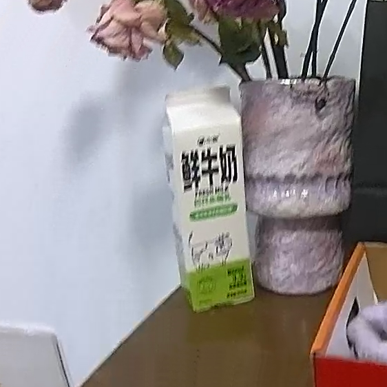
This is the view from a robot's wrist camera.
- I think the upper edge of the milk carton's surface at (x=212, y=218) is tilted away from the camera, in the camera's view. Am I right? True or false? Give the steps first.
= Normal (right, down, forward): [0.19, 0.18, -0.97]
Result: false
